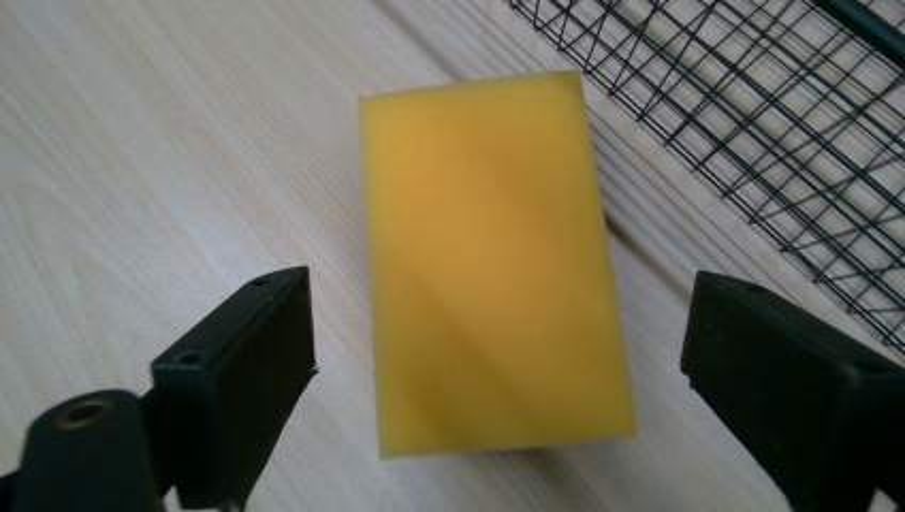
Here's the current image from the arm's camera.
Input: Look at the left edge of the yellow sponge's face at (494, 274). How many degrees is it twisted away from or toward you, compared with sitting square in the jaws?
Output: 5 deg away
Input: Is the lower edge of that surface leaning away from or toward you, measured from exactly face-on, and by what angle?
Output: 9 deg toward
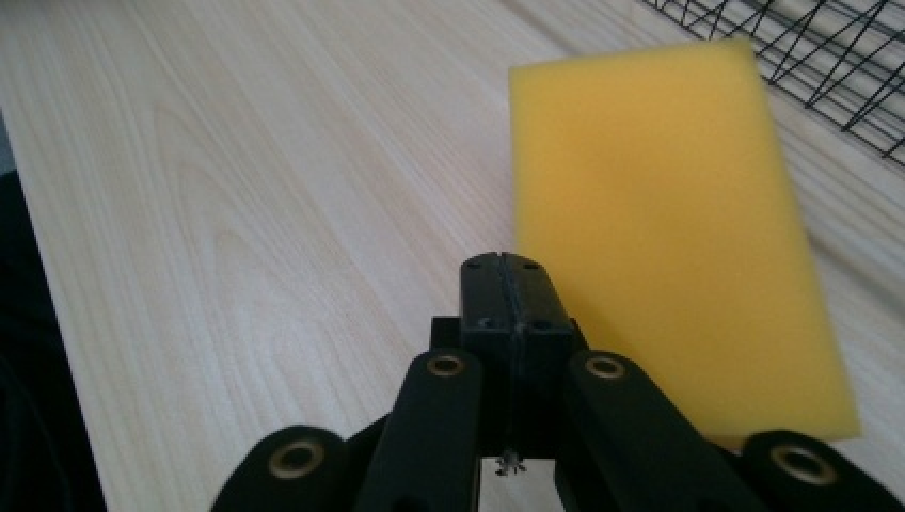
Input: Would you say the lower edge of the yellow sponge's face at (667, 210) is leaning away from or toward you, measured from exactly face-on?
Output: toward
